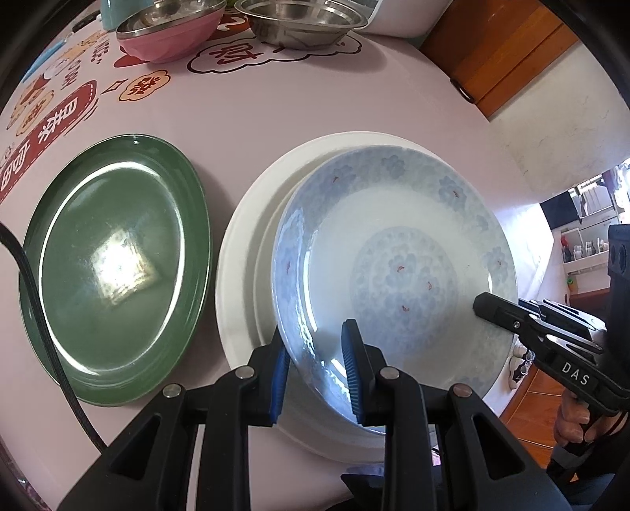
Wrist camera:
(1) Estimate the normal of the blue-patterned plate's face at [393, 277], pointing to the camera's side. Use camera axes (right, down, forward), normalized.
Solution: (0.19, -0.22, -0.96)
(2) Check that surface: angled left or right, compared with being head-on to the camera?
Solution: right
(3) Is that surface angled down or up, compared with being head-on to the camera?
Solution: up
